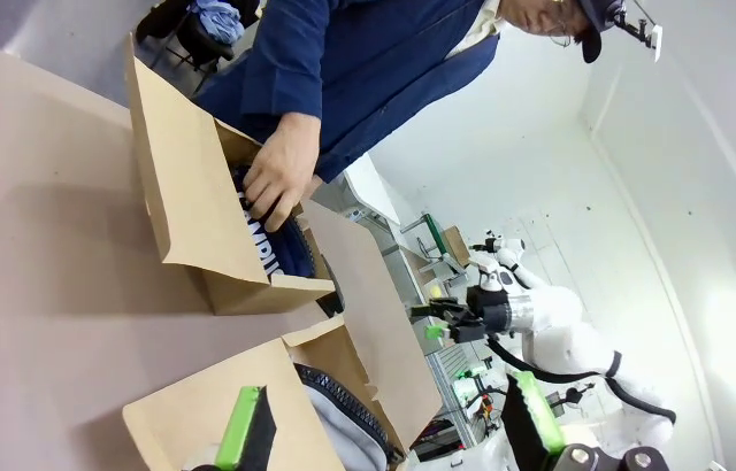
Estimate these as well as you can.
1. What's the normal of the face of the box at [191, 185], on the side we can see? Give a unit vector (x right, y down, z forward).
(0.92, -0.39, -0.02)
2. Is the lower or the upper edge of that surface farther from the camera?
The upper edge
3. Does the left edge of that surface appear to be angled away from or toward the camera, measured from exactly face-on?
Toward the camera
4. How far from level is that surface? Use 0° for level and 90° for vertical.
14 degrees
